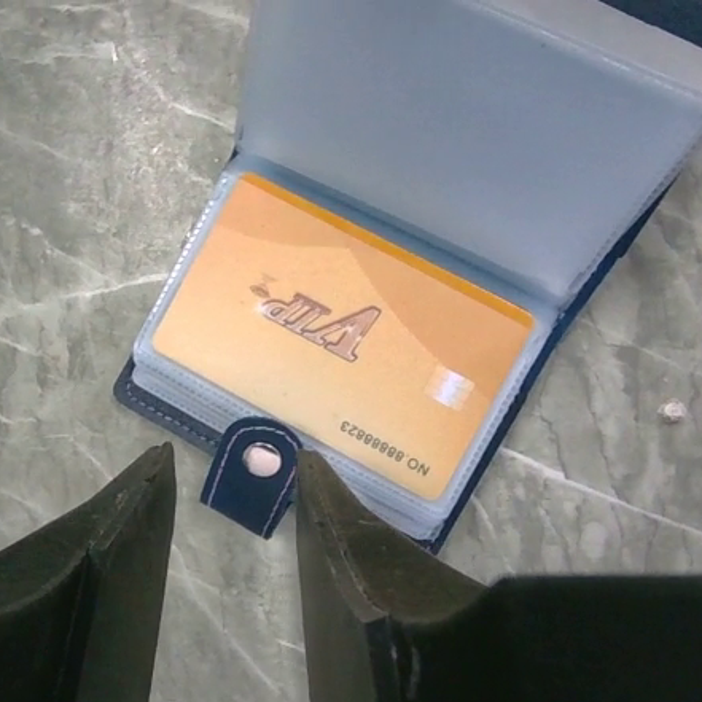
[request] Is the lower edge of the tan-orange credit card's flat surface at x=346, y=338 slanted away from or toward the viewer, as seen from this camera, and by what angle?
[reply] toward by 6°
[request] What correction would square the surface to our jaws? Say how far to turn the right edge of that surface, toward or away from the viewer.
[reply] turn it away from the viewer by 7°
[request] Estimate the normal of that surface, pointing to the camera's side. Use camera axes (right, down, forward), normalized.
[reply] [0.01, -0.08, -1.00]
